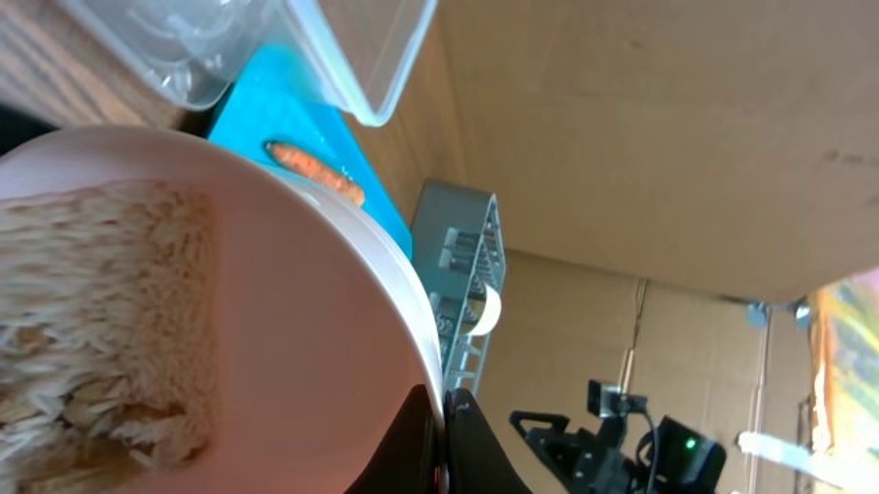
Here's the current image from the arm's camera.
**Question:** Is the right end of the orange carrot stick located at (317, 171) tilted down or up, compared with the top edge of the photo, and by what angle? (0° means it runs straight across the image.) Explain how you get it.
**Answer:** Ends: right (366, 196); left (265, 144)
Result: down by 27 degrees

